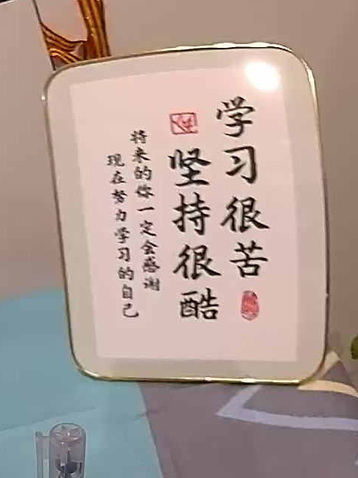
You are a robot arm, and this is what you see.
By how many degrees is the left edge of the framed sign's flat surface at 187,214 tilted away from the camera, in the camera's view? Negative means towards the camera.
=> 5
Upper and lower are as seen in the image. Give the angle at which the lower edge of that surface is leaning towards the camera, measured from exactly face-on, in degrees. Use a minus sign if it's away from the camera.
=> 0
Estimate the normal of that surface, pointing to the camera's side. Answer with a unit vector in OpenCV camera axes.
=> [-0.11, 0.06, -0.99]
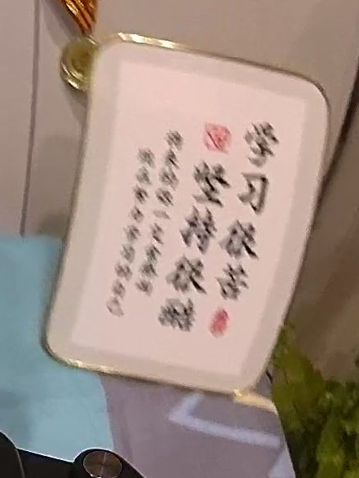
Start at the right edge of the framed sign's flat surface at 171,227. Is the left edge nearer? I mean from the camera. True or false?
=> true
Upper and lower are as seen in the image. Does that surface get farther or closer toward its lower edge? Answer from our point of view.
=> farther
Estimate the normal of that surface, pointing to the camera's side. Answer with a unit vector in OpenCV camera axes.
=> [0.18, 0.24, -0.95]
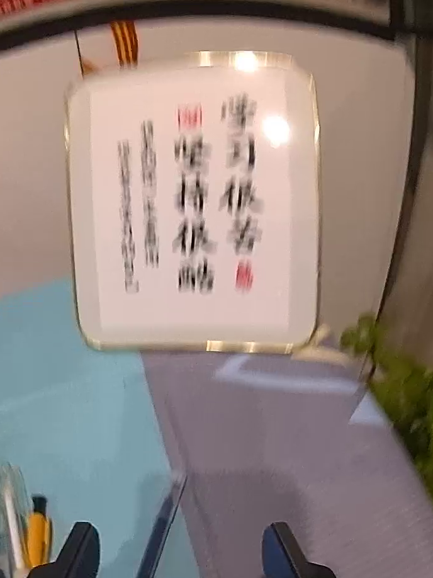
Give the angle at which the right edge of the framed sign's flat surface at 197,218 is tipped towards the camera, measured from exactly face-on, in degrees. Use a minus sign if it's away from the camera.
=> 6
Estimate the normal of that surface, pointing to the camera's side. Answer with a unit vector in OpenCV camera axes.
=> [-0.06, 0.11, -0.99]
